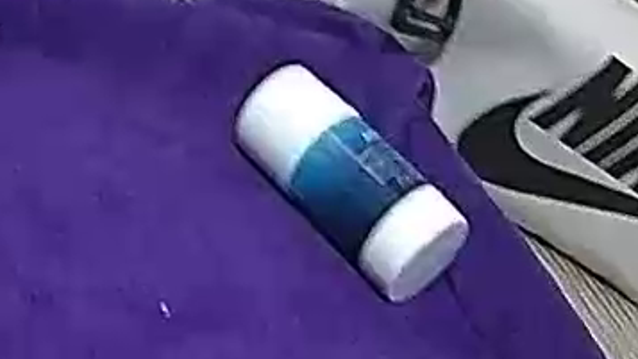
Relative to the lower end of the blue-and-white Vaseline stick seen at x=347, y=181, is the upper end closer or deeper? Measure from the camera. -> Deeper
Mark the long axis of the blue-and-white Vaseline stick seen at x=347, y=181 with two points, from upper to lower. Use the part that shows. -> x=255, y=86 and x=434, y=280
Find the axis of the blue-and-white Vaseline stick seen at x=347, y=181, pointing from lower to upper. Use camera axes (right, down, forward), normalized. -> (-0.64, -0.67, 0.38)
